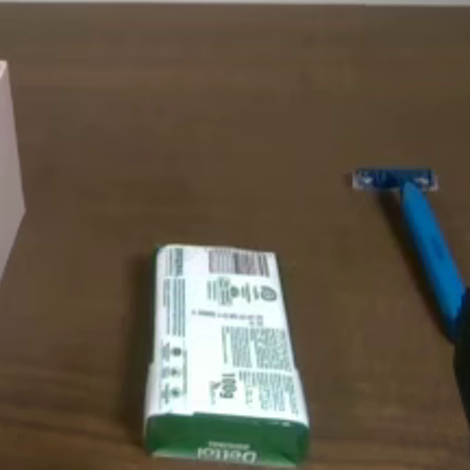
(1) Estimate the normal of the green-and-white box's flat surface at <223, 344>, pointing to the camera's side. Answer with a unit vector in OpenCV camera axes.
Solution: [0.09, -0.75, -0.65]
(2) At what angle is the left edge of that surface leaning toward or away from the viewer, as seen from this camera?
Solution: toward the viewer by 6°
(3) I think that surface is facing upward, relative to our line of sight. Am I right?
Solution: yes
